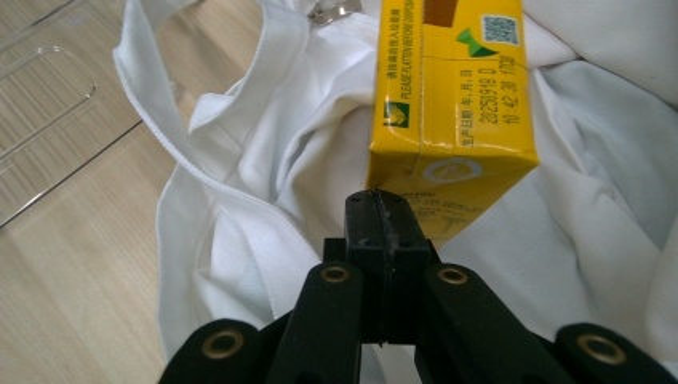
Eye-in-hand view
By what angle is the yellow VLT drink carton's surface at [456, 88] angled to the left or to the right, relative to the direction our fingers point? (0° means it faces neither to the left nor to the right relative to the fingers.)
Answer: 4 deg to the left.
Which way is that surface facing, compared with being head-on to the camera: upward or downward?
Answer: Upward.
